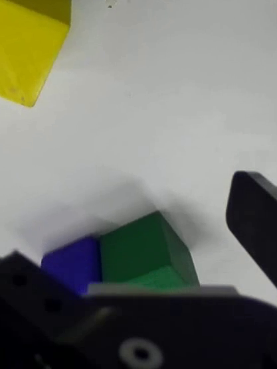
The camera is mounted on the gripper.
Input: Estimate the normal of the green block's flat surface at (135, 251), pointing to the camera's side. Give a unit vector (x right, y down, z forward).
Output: (-0.48, -0.66, -0.58)
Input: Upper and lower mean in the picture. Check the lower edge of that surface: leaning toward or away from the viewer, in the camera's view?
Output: toward
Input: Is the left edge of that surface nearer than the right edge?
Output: nope
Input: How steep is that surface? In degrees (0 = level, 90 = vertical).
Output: 90 degrees
